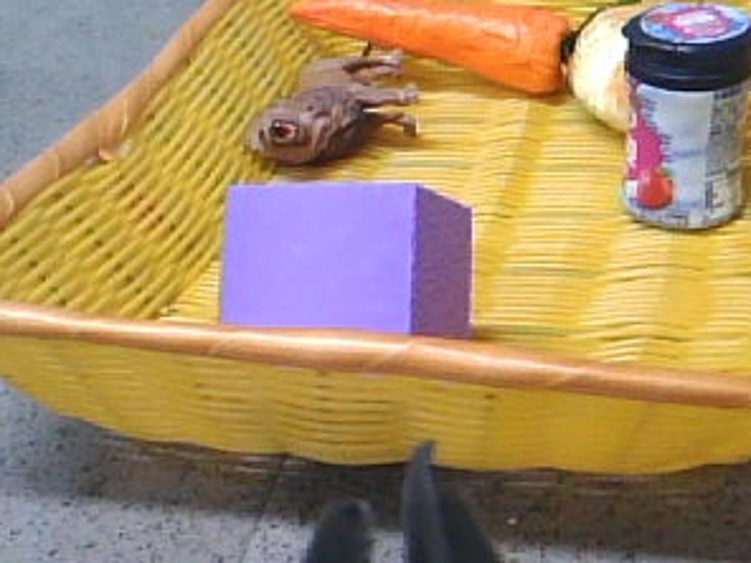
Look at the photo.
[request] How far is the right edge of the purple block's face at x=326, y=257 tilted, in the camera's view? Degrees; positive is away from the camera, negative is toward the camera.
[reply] -18
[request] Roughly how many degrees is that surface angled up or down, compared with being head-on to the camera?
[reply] 17 deg up
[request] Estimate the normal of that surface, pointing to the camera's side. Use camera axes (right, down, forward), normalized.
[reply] x=-0.26, y=-0.26, z=-0.93
